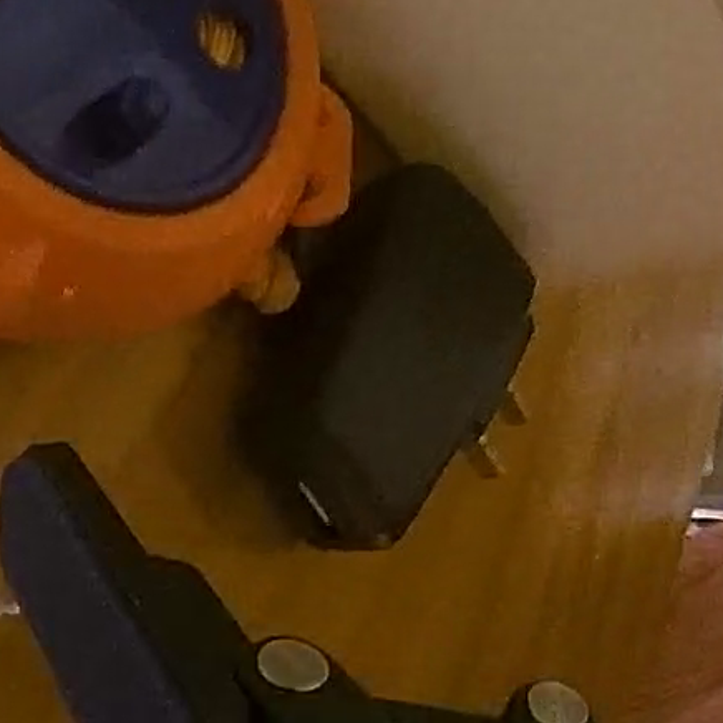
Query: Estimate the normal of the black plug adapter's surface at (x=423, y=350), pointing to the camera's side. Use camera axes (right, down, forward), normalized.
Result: [0.59, -0.18, -0.79]
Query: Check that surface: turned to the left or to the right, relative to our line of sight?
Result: Right
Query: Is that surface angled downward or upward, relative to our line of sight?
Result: Up
